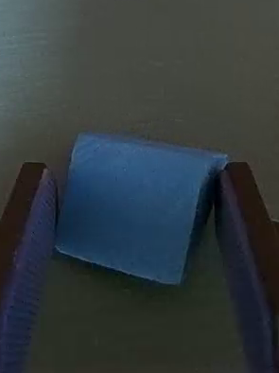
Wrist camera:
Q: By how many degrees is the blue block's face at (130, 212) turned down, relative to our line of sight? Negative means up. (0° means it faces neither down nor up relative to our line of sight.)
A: 6
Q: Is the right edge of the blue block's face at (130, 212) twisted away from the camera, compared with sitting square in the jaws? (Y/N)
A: N
